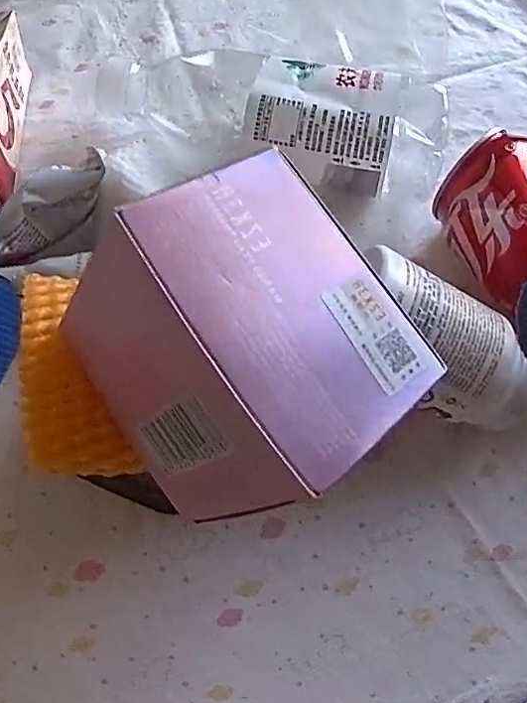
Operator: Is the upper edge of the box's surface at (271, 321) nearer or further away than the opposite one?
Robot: further away
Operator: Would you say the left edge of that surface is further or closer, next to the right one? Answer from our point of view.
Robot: closer
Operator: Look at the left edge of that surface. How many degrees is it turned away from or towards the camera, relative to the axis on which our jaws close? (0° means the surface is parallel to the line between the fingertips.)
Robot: 24° towards
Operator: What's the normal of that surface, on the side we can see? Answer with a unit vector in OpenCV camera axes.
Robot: (0.43, -0.33, -0.84)
